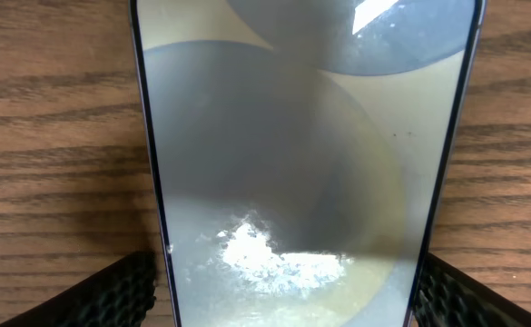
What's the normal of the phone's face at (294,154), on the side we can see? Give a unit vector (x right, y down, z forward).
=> [-0.03, 0.35, -0.94]
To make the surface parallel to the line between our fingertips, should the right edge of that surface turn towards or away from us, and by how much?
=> 0 degrees
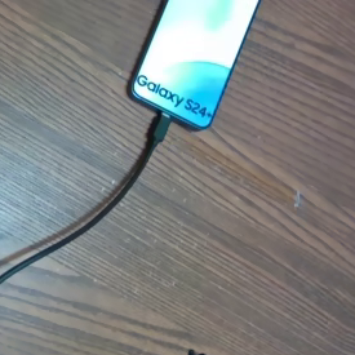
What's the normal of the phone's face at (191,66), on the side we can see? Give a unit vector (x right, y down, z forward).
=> [0.56, -0.12, -0.82]
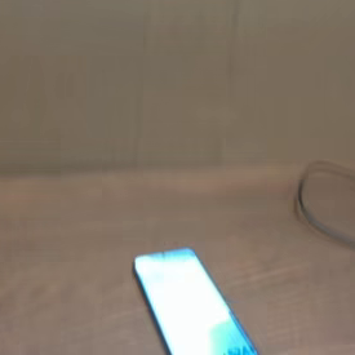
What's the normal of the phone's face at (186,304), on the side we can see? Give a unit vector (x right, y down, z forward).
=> [0.09, -0.87, -0.48]
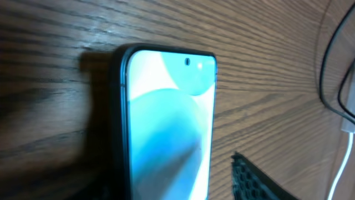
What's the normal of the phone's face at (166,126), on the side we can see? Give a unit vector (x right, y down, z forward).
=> [0.65, 0.11, -0.75]
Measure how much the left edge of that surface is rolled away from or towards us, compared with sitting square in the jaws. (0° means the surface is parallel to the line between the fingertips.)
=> 41 degrees towards us
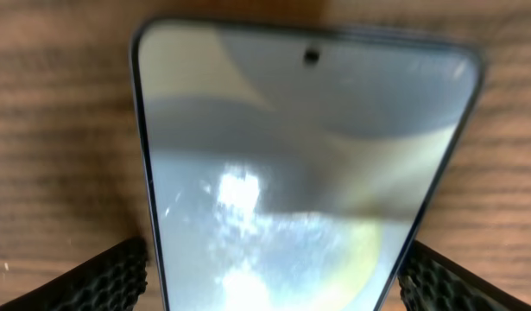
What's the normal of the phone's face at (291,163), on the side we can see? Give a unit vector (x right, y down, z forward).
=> [-0.01, 0.47, -0.88]
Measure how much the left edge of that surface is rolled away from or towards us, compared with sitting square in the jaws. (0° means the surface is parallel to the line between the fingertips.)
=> 0 degrees
